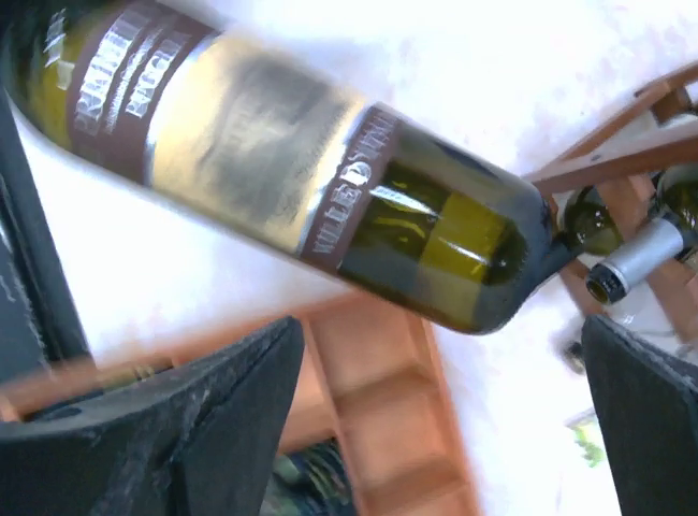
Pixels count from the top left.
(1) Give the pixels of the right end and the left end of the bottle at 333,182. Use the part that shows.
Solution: 557,294 and 11,22
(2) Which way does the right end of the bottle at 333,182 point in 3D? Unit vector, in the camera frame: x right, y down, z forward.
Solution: x=0.90, y=0.43, z=-0.02
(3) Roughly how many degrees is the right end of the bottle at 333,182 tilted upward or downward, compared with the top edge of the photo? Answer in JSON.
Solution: {"direction": "down", "degrees": 26}
